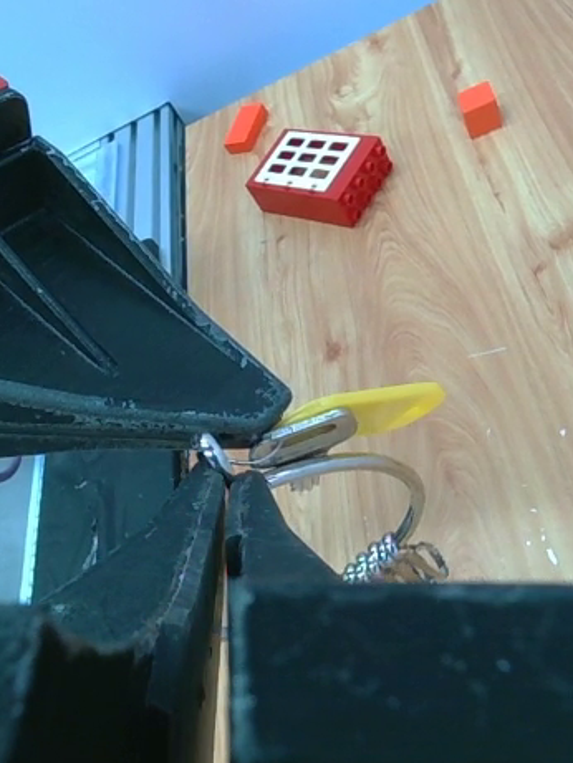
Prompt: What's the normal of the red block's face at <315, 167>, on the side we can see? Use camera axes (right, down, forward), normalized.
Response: [-0.44, -0.49, -0.76]

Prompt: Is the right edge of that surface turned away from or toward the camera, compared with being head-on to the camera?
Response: toward

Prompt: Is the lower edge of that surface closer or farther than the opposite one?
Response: closer

